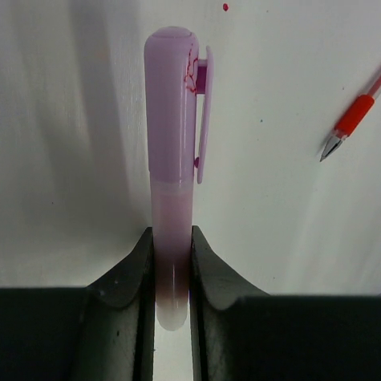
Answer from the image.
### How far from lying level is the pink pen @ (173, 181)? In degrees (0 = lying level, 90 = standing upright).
2 deg

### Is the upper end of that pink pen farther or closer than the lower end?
closer

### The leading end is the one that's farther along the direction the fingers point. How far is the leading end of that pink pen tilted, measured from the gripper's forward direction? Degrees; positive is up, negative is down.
71

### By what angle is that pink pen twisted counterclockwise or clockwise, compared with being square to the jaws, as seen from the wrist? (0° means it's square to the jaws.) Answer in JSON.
{"direction": "clockwise", "degrees": 2}

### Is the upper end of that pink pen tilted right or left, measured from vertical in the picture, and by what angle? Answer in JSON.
{"direction": "right", "degrees": 1}

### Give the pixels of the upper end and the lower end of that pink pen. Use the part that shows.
(176, 26) and (170, 330)

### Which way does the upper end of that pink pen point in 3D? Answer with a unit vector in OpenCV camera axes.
[0.05, -0.86, -0.51]

